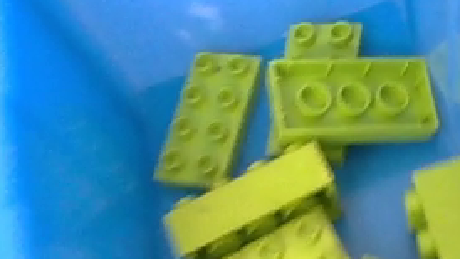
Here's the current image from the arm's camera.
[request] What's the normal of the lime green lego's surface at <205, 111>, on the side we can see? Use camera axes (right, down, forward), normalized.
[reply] [-0.29, -0.48, -0.83]
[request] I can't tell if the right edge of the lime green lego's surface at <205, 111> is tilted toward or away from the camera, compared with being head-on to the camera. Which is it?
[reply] toward
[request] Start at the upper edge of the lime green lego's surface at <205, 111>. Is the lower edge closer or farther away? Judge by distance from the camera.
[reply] closer
